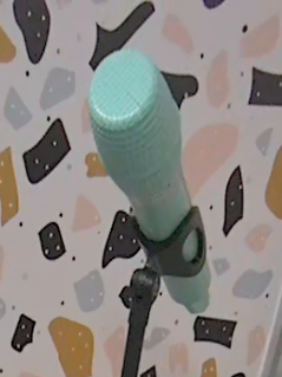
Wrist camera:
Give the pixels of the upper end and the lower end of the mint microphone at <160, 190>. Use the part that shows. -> <116, 51> and <199, 314>
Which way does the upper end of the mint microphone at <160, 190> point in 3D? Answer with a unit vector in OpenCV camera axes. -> x=-0.24, y=-0.52, z=-0.82
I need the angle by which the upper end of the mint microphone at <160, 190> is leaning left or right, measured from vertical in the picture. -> left by 17 degrees
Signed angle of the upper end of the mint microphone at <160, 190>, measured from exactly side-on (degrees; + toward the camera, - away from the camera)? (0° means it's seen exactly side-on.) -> 57
